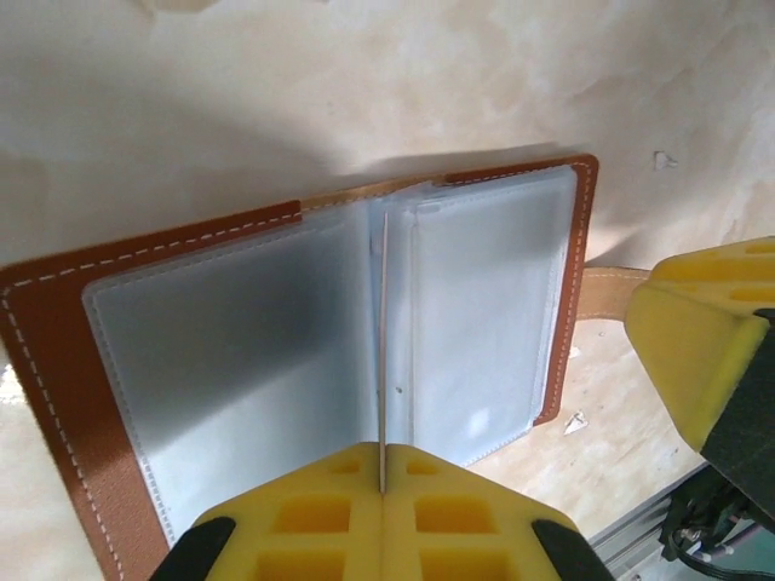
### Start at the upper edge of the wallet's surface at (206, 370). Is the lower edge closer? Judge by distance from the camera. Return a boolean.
False

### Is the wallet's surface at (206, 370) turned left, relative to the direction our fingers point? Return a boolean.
False

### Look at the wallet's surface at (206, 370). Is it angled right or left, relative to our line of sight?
Right.

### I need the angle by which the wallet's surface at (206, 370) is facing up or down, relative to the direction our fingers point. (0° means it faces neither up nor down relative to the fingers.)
5 deg up.

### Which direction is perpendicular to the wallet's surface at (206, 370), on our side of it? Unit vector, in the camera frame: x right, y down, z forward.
x=0.51, y=0.31, z=-0.80

